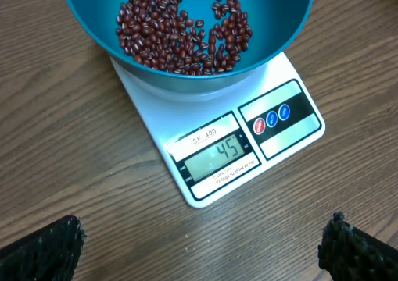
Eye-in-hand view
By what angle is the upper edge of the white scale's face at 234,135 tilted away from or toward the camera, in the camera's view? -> away by 9 degrees
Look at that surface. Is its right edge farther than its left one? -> yes
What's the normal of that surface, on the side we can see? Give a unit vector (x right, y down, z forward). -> x=0.12, y=-0.13, z=-0.98
